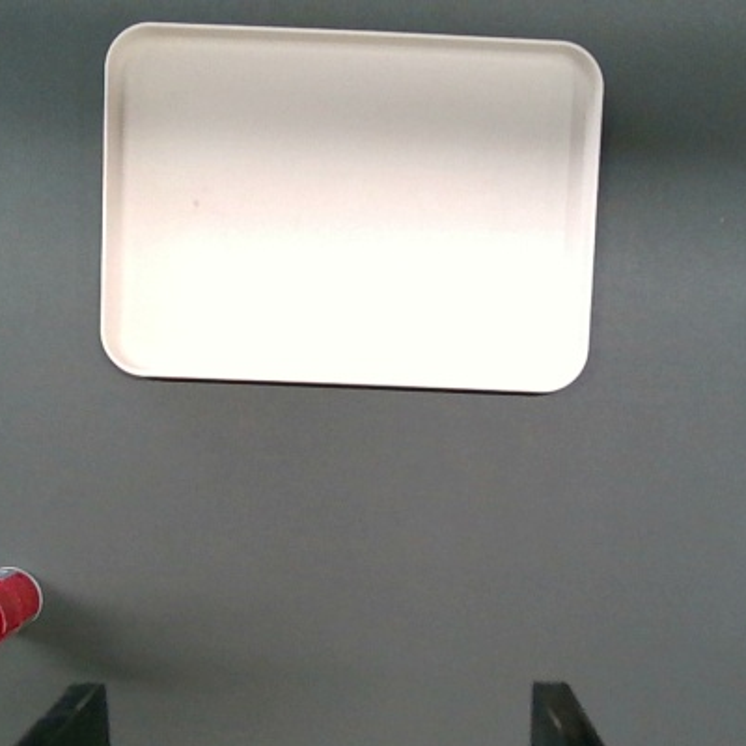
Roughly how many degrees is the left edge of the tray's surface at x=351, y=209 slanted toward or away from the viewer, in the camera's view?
0 deg
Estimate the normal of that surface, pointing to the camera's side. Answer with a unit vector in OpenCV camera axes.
x=0.04, y=-0.02, z=-1.00
